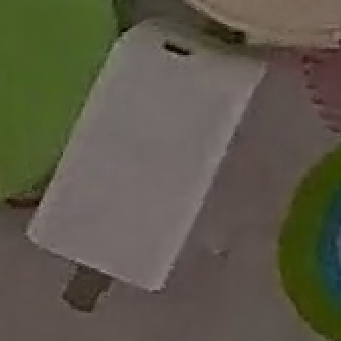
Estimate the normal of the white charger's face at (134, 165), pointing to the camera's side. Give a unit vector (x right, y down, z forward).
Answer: x=-0.18, y=0.20, z=-0.96
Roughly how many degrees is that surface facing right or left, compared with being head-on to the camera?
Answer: Left by 12°
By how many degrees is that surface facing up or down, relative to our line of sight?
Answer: Down by 12°
